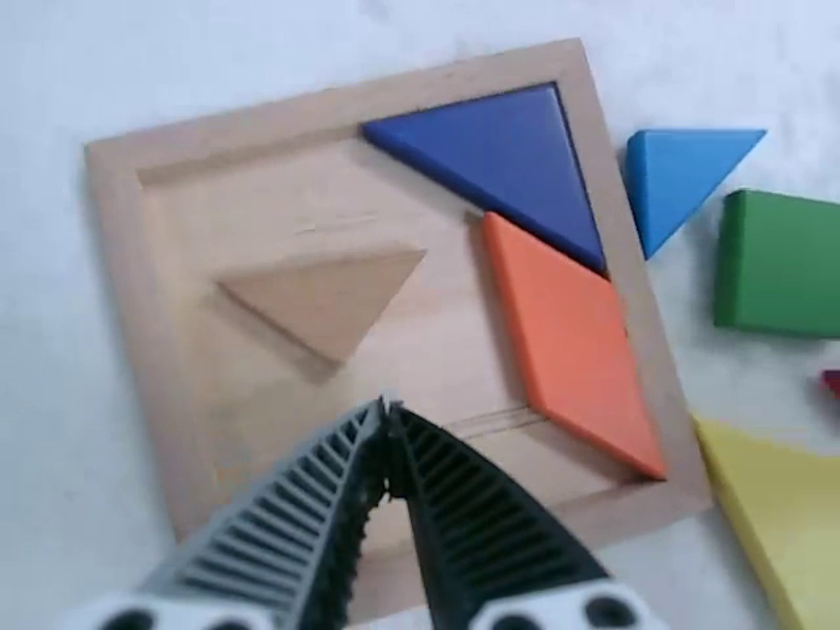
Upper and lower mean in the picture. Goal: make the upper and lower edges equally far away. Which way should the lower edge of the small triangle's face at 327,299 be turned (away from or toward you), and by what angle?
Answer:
turn it 5 degrees away from me
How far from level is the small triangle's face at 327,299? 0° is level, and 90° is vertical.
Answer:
2 degrees
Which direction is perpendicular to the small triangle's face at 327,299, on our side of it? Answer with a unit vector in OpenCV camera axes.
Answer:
x=0.10, y=-0.06, z=-0.99
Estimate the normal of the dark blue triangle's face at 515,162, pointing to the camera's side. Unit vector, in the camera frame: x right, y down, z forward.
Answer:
x=0.11, y=-0.09, z=-0.99
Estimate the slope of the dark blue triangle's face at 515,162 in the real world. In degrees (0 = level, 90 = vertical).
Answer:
1 degree
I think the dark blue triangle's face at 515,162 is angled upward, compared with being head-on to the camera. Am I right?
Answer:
yes
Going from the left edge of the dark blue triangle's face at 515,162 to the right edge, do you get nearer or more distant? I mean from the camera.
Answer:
more distant
